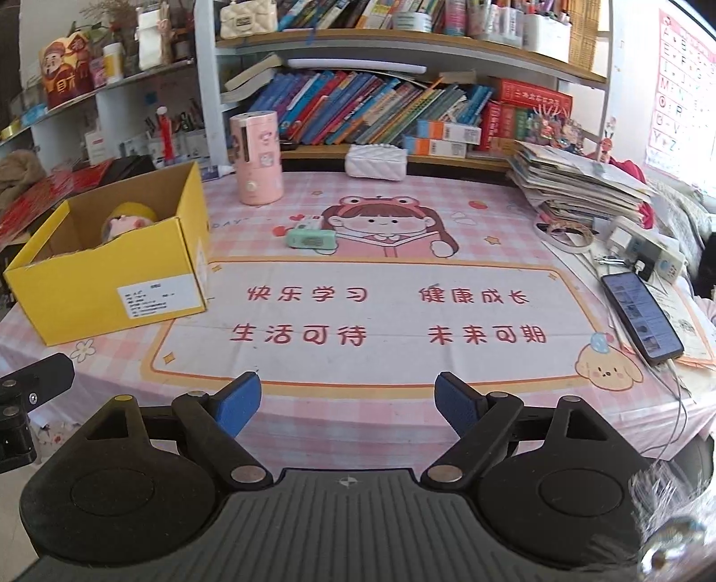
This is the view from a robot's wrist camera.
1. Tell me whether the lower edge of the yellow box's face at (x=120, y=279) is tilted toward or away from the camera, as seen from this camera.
away
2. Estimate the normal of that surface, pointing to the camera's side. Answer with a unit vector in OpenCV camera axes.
[0.35, 0.59, -0.73]
